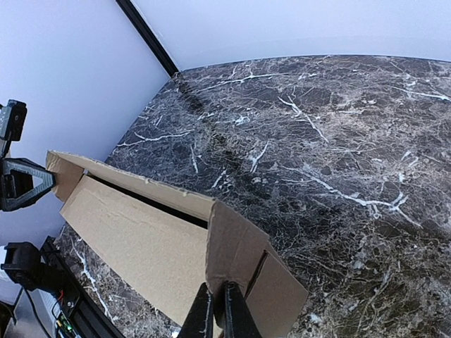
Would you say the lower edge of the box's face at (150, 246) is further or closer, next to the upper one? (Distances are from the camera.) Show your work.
Normal (right, down, forward): (-0.46, -0.51, -0.73)
Result: closer
